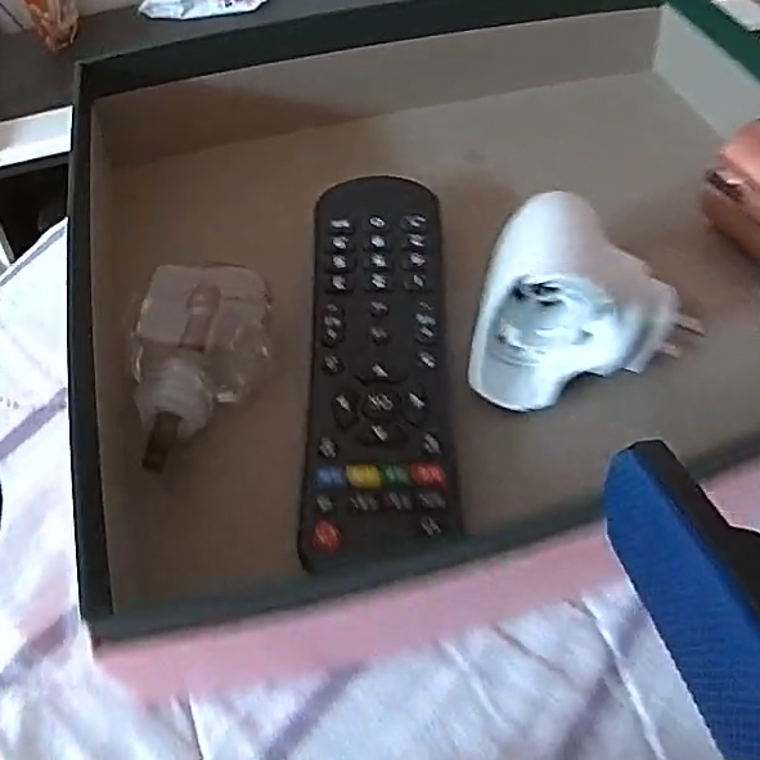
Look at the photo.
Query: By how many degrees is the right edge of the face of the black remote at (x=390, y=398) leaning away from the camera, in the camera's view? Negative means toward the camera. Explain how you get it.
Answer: Normal (right, down, forward): x=-0.08, y=-0.57, z=-0.82
Result: -4
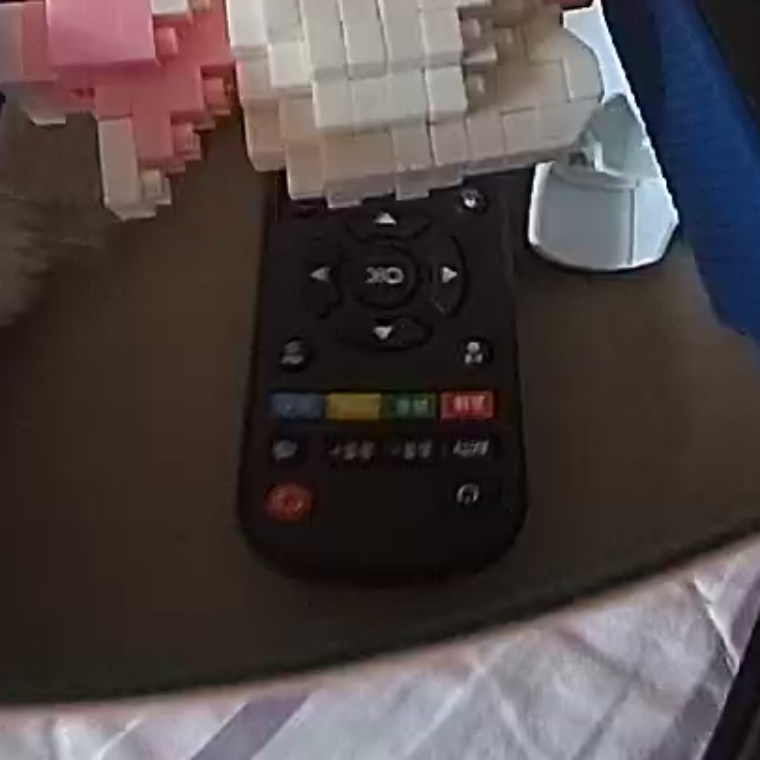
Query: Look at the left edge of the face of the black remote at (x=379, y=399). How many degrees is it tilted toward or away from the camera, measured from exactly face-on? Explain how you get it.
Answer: Normal (right, down, forward): x=0.00, y=-0.19, z=-0.98
Result: 0 deg
